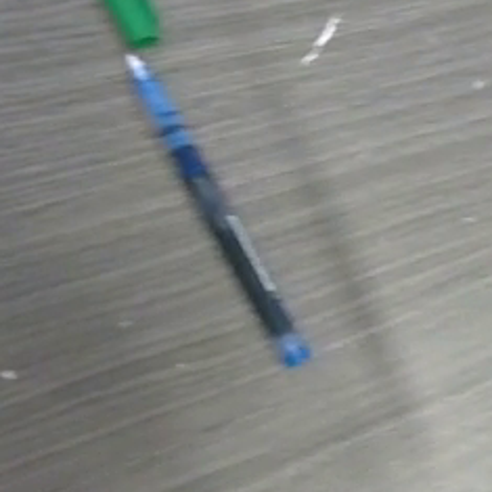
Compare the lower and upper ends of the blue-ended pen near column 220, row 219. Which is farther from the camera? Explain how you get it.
Ends: lower column 299, row 364; upper column 129, row 54
Axis, upper to lower (right, down, forward): (0.43, 0.89, -0.14)
Result: The upper end.
